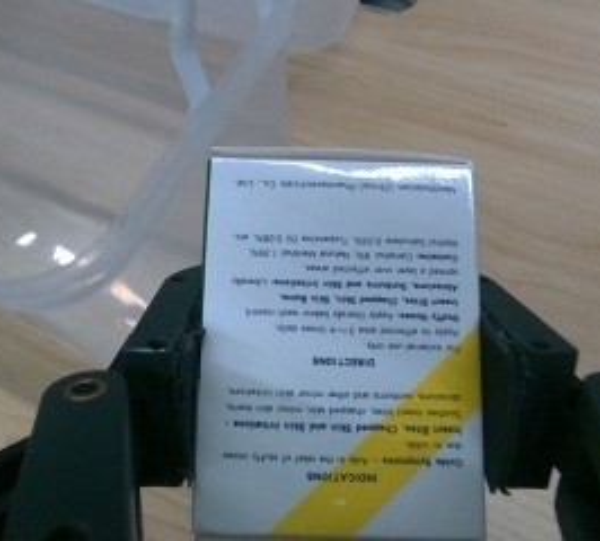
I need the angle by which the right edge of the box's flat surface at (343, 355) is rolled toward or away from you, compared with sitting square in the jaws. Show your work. Normal (right, down, forward): x=0.02, y=-0.22, z=-0.98
Line between the fingertips: x=1.00, y=0.01, z=0.04
Result: toward me by 2 deg
